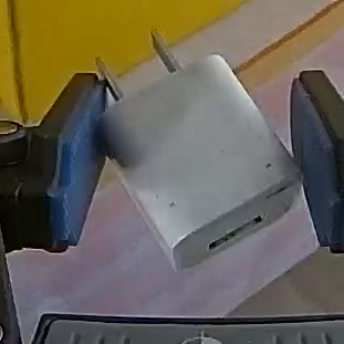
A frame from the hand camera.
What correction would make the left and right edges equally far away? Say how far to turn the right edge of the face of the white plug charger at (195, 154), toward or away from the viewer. Turn it away from the viewer by 6°
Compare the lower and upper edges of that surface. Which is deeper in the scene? Upper
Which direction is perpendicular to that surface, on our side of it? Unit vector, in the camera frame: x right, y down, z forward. (-0.13, -0.29, -0.95)
